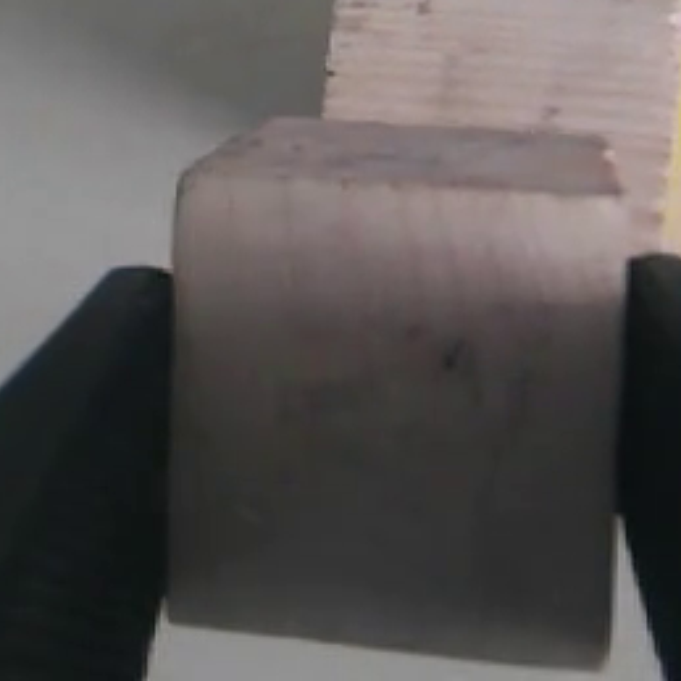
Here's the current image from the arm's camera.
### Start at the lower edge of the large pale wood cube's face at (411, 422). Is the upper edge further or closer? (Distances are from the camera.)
Closer.

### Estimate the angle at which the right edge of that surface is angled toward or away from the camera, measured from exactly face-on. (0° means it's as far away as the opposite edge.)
4° toward.

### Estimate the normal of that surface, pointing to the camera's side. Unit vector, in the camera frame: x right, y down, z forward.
[-0.11, 0.25, -0.96]

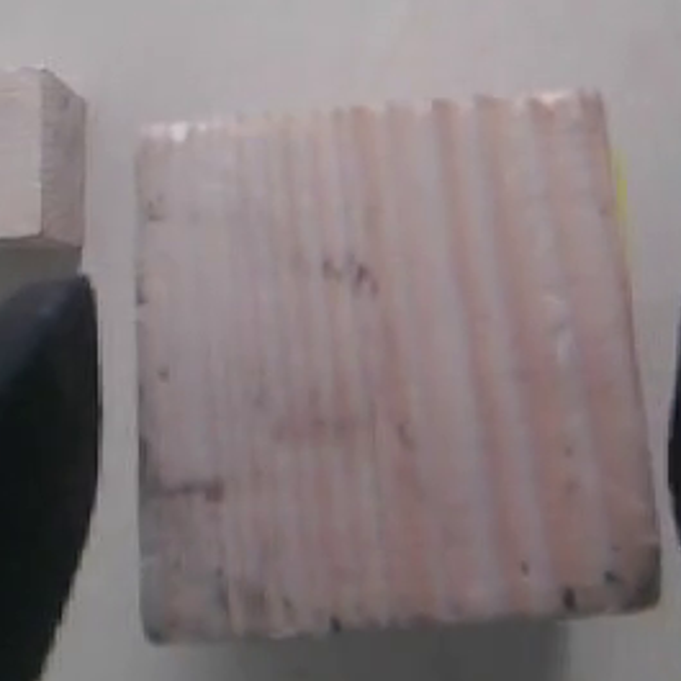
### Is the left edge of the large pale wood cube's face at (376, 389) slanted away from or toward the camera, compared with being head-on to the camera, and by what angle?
4° away.

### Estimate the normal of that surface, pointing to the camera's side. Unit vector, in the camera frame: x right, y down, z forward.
[-0.09, -0.02, -1.00]

